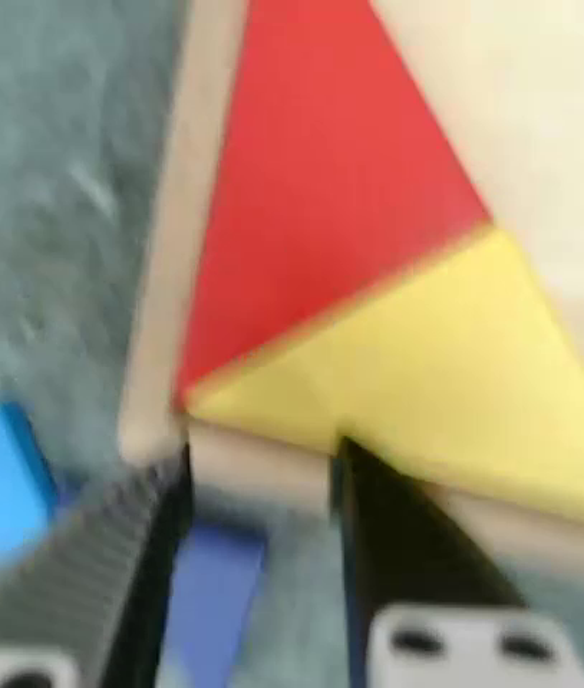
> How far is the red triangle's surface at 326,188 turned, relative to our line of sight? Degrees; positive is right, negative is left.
0
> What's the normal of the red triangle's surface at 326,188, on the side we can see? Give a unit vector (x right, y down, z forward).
[-0.05, 0.30, -0.95]
